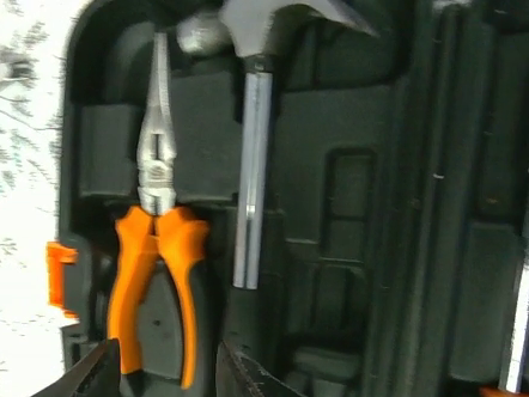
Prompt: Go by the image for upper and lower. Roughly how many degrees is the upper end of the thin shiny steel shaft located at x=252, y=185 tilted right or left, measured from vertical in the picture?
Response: right by 4 degrees

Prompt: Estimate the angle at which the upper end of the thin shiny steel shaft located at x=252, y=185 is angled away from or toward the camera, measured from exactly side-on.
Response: away by 3 degrees

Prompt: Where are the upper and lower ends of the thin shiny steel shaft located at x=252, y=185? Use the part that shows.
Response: x=259, y=73 and x=245, y=288

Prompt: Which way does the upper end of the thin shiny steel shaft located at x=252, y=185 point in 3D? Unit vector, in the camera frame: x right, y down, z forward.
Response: (0.05, -1.00, 0.02)

